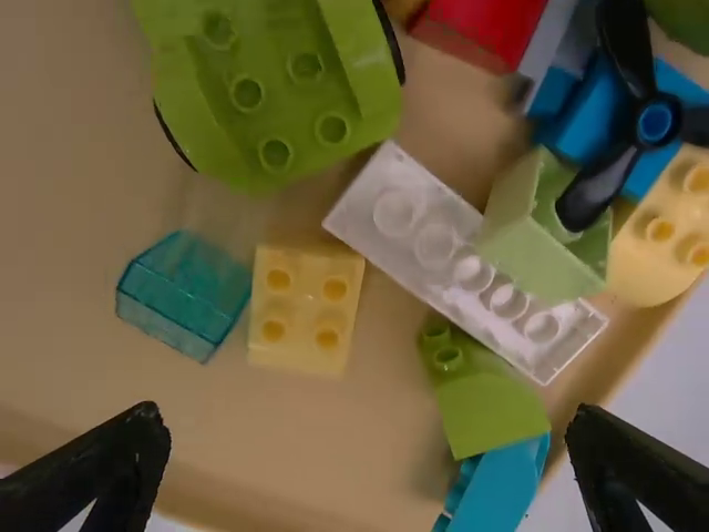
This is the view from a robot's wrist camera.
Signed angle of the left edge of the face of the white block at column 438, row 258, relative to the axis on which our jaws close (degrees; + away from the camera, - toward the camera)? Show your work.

Normal (right, down, forward): [0.03, 0.31, -0.95]
Line between the fingertips: [1.00, -0.01, -0.03]
Result: -3

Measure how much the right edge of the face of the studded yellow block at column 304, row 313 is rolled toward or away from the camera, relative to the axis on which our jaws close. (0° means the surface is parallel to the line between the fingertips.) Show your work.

Normal (right, down, forward): [0.01, 0.28, -0.96]
Line between the fingertips: [1.00, -0.01, -0.03]
Result: 2° away.

